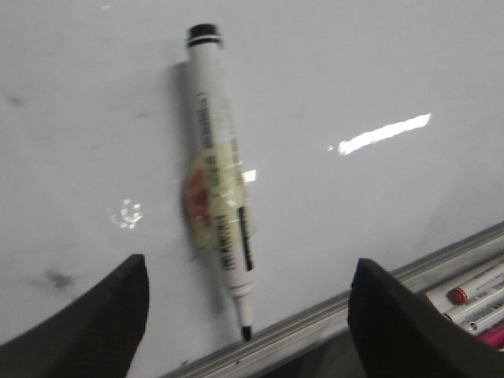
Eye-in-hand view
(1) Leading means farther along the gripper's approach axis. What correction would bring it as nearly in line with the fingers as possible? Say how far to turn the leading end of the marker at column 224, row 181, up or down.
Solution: Turn it 71 degrees down.
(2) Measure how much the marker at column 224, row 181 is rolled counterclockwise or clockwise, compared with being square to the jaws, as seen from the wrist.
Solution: 12 degrees counterclockwise.
